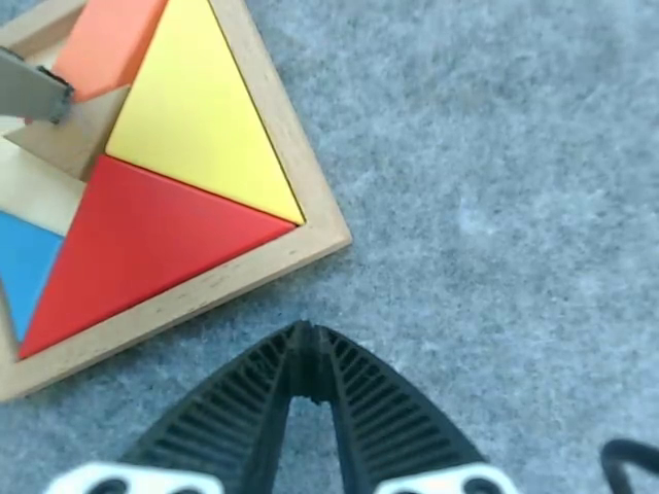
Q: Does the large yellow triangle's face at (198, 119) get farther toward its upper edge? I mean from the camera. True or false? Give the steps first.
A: Normal (right, down, forward): [-0.17, -0.13, -0.98]
Result: True
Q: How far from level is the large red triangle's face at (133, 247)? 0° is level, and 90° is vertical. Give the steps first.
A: Normal (right, down, forward): [-0.17, -0.12, -0.98]
Up: [-0.19, -0.12, -0.97]
Result: 1°
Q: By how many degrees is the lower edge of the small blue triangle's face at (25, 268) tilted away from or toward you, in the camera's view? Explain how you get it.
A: Normal (right, down, forward): [-0.19, -0.13, -0.97]
Result: 8° toward me
